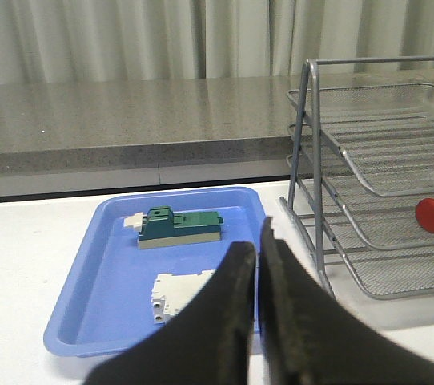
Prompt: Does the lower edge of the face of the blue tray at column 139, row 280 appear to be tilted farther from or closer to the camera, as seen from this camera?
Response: closer

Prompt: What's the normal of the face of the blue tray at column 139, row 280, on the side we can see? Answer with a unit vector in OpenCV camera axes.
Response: [-0.05, -0.89, -0.46]

